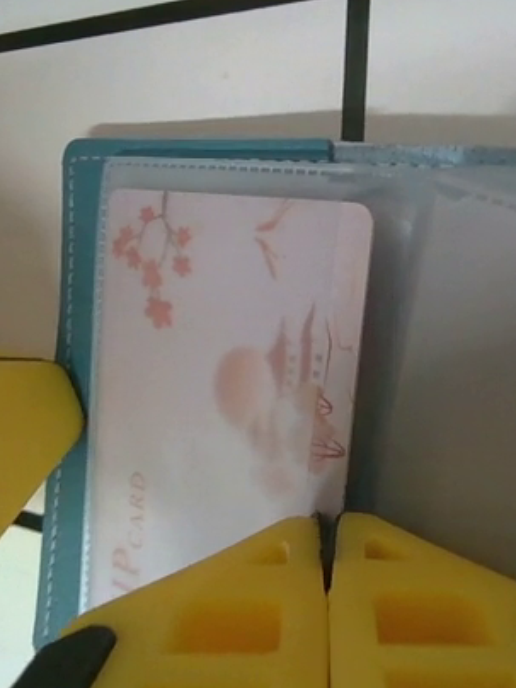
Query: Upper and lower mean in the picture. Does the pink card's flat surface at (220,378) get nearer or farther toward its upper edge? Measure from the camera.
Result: Nearer.
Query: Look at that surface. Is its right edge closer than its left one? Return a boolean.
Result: True
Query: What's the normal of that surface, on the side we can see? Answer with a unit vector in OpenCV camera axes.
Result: x=-0.64, y=0.08, z=-0.77
